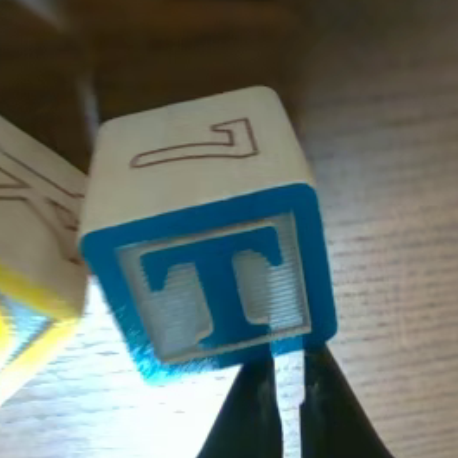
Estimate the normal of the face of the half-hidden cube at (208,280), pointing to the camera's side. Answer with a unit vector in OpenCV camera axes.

(0.10, 0.53, -0.84)

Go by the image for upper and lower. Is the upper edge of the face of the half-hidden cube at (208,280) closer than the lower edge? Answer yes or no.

yes

